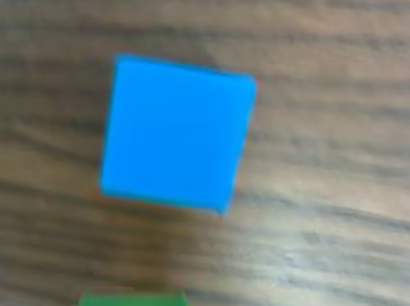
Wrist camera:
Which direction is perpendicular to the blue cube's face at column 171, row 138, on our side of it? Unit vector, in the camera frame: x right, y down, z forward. x=0.10, y=0.03, z=-0.99
